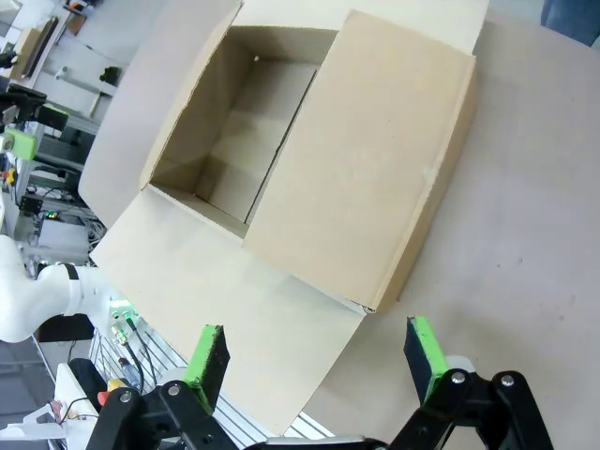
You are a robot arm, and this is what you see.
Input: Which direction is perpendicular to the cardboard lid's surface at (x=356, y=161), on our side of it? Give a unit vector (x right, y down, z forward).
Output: (-0.17, -0.02, -0.99)
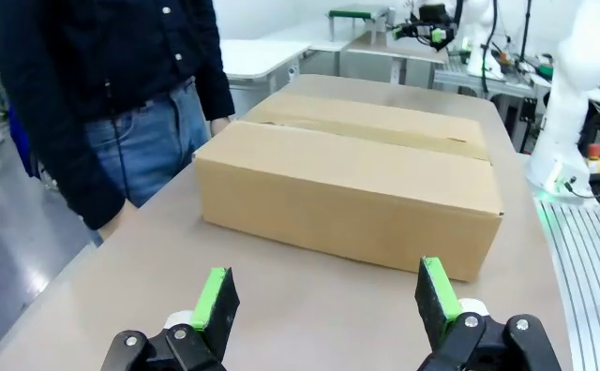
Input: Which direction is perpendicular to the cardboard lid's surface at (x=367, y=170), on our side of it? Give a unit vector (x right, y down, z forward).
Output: (-0.03, -0.81, -0.59)
